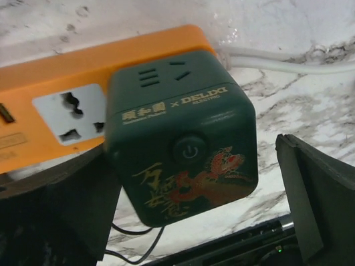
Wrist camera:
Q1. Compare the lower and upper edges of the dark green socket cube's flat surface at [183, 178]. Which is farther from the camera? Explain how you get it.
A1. Normal (right, down, forward): [0.15, 0.58, -0.80]
Result: lower

